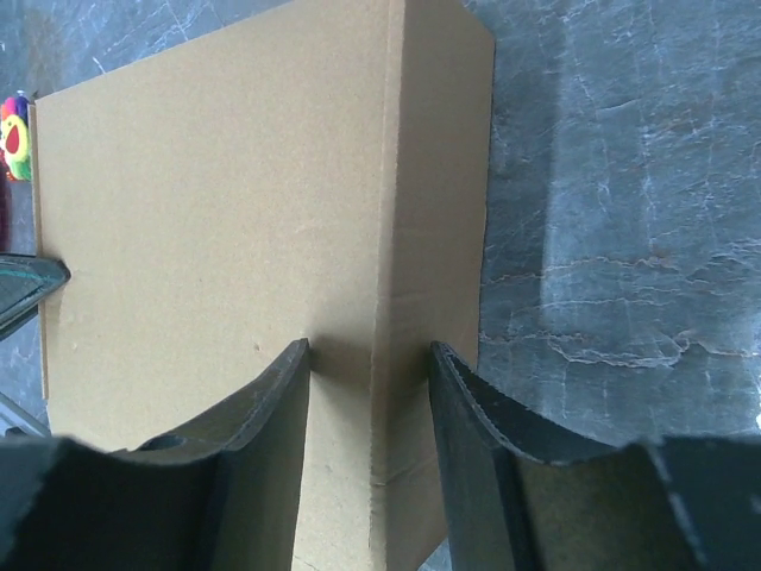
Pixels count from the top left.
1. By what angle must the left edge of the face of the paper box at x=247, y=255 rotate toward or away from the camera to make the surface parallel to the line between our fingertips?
Turn it 36 degrees toward the camera
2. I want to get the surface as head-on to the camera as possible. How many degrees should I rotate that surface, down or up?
Turn it 1 degree up
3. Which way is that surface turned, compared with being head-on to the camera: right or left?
Left
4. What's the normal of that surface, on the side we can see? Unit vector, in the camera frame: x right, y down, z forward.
x=-0.59, y=0.06, z=-0.81
